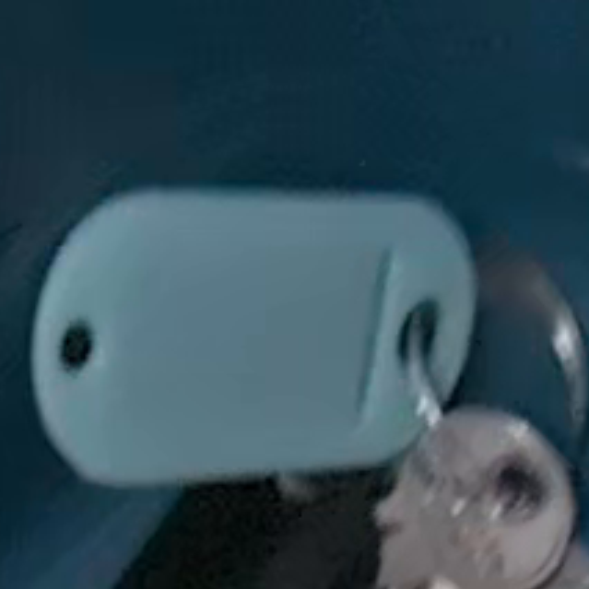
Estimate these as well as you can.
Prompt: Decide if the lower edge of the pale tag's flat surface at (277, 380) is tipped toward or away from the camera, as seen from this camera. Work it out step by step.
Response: Normal (right, down, forward): x=0.62, y=0.21, z=-0.76
Result: Away.

